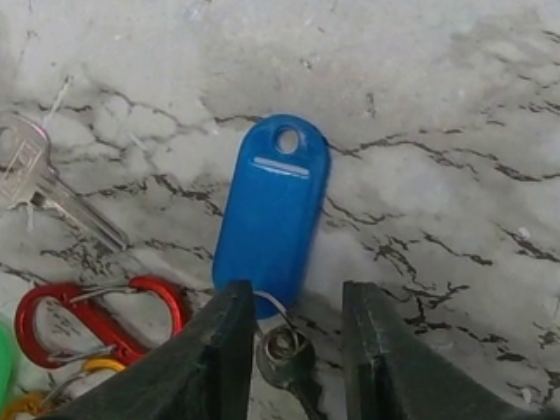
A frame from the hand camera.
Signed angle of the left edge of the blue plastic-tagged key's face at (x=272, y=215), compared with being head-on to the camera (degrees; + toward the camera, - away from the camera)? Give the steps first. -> Normal (right, down, forward): x=-0.34, y=-0.01, z=-0.94
Result: -20
